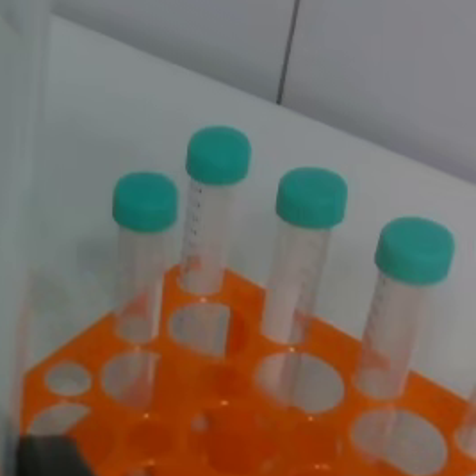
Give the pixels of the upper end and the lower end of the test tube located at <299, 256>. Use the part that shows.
<320, 168> and <279, 343>
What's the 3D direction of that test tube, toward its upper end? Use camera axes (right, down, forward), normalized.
(0.13, -0.76, -0.64)
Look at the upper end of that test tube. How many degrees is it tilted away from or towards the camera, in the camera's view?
40° towards
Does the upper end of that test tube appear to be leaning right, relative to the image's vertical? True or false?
True
